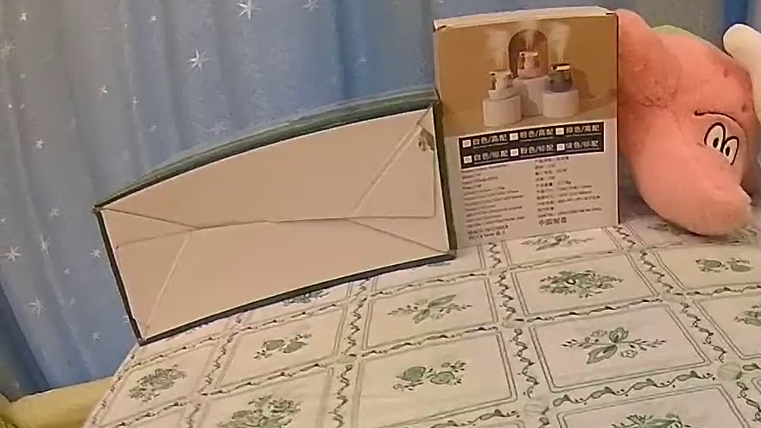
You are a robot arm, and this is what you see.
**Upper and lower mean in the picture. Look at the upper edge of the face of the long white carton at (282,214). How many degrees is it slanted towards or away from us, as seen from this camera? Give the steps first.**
Normal (right, down, forward): [-0.05, 0.21, -0.98]
Result: Towards us by 12°.

